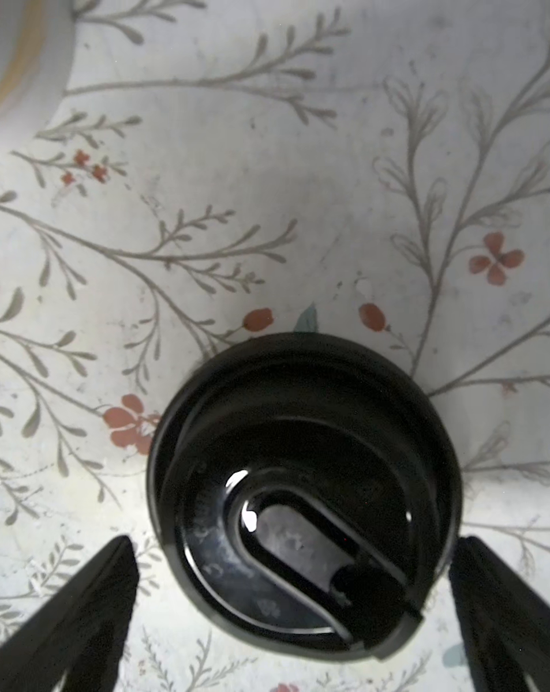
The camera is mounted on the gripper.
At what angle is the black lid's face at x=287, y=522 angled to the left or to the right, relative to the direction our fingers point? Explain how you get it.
Normal (right, down, forward): [-0.16, 0.19, -0.97]
Fingers: [0.07, -0.46, 0.89]
Result: To the left by 6 degrees
